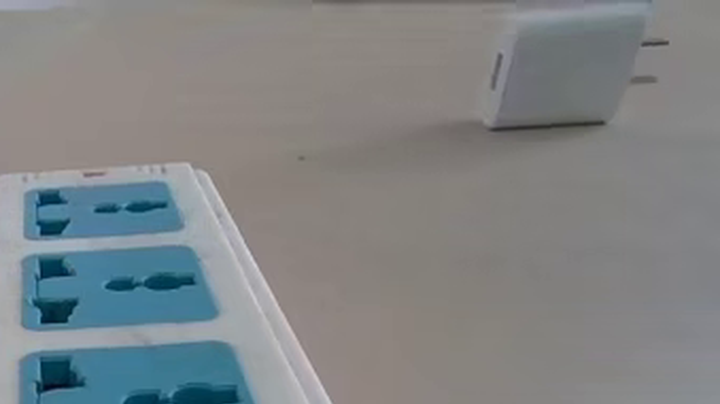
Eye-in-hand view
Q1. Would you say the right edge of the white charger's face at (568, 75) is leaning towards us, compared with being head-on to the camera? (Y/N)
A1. N

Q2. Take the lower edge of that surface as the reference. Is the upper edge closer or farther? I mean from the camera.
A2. closer

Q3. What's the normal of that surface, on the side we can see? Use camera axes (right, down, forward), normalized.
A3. (0.27, 0.33, -0.90)

